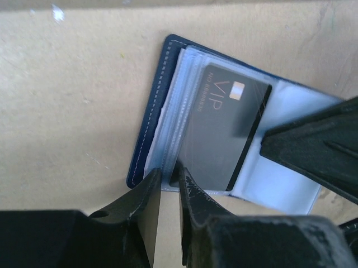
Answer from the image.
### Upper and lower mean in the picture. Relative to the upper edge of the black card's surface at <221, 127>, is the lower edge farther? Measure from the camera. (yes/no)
Yes

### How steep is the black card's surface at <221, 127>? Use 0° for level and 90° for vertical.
7 deg

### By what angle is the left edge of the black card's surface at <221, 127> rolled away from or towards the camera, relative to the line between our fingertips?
13 deg towards the camera

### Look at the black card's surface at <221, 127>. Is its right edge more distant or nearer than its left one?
More distant

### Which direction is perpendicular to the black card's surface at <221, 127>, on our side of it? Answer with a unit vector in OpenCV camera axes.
x=0.22, y=0.30, z=-0.93

